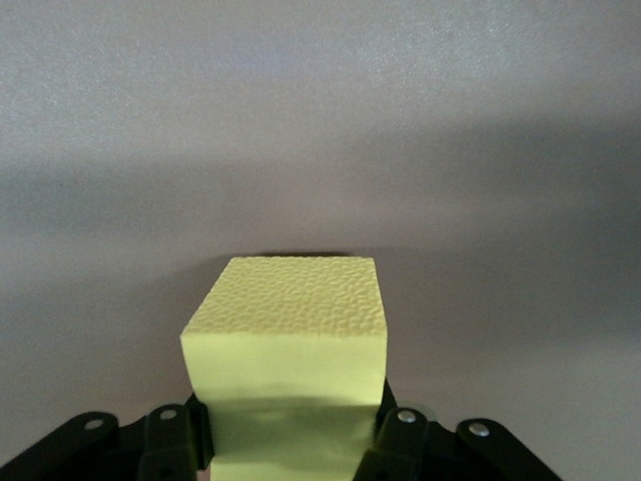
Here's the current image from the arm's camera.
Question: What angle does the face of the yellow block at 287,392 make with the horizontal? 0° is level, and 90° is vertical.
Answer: 6 degrees

